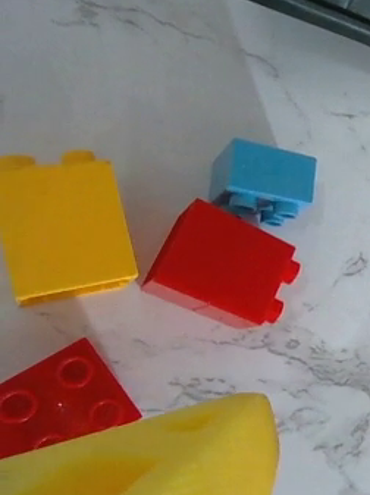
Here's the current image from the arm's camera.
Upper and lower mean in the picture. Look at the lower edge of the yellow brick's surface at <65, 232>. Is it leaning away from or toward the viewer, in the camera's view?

toward

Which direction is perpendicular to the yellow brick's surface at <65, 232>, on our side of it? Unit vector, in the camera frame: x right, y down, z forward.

x=0.15, y=-0.16, z=-0.97

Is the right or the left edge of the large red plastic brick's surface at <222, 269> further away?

right

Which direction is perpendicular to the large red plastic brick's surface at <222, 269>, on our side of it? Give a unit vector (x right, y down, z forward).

x=0.18, y=-0.16, z=-0.97

